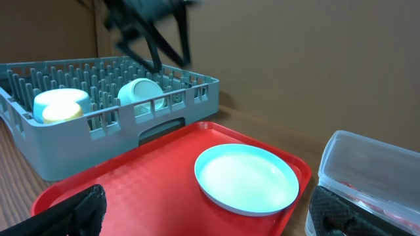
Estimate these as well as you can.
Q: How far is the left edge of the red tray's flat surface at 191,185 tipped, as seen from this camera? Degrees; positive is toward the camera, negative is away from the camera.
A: 3
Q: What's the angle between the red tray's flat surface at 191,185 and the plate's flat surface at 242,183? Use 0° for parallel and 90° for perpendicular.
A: 1°.
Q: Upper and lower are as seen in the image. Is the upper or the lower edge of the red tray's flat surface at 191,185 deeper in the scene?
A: The upper edge.
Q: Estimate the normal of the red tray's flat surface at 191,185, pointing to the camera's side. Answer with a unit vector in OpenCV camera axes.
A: [0.08, -0.91, -0.42]
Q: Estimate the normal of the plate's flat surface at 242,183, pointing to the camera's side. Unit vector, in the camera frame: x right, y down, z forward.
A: [0.09, -0.90, -0.43]
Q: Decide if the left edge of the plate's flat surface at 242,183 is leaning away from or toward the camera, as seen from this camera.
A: Toward the camera.
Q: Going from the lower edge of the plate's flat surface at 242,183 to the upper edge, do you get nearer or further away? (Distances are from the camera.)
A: Further away.
